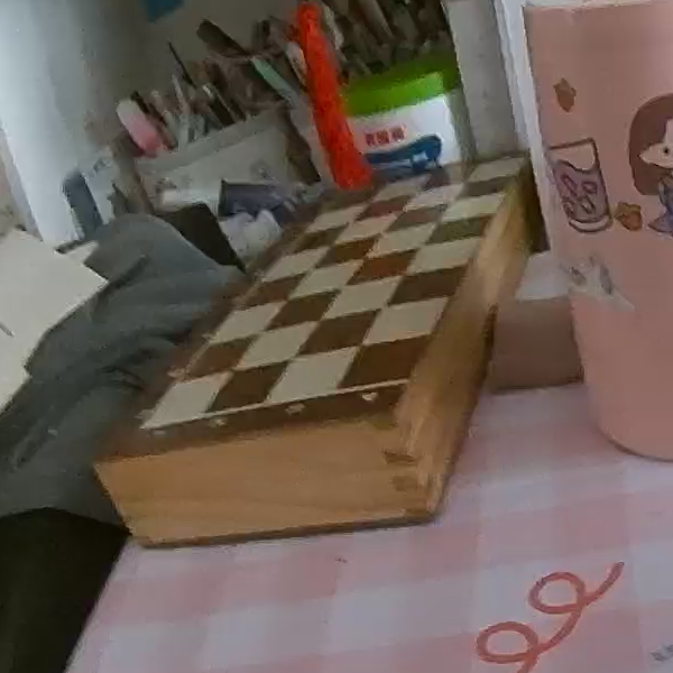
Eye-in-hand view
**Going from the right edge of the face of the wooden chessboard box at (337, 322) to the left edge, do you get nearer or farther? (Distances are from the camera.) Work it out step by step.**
Normal (right, down, forward): x=-0.34, y=-0.85, z=-0.40
Result: farther

